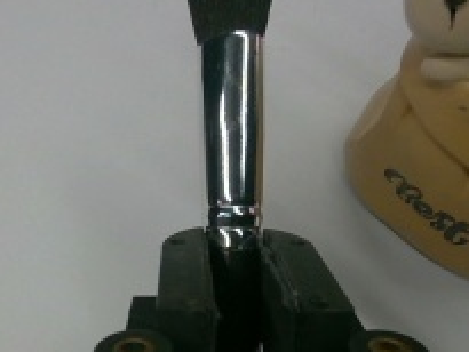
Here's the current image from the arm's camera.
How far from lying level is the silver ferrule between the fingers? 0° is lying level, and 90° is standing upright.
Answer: 24 deg
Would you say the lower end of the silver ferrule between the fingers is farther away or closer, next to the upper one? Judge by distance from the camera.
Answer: closer
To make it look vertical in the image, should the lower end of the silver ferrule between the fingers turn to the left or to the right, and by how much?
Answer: turn it 1 deg to the left
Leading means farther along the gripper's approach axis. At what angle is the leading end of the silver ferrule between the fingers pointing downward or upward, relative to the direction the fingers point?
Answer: 73 deg upward
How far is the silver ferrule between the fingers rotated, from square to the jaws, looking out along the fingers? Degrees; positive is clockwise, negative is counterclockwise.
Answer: -2
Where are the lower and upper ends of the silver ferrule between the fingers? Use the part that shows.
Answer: (236, 248) and (231, 33)
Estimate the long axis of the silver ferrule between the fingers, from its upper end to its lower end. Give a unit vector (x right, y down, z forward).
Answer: x=0.03, y=0.99, z=-0.10
